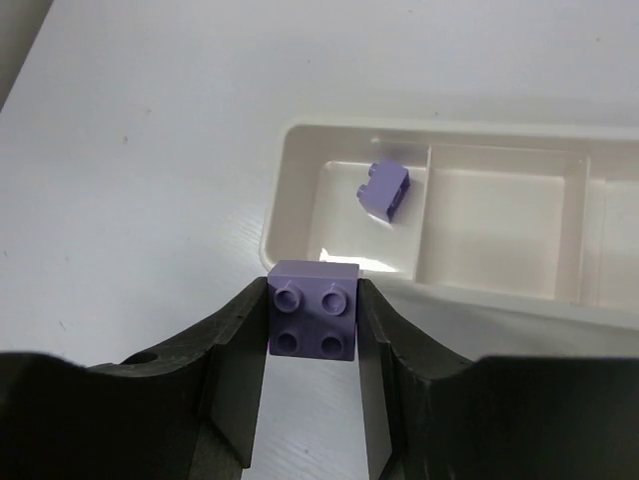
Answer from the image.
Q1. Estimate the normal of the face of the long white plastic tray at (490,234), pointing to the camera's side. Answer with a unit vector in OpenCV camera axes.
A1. (-0.26, -0.12, -0.96)

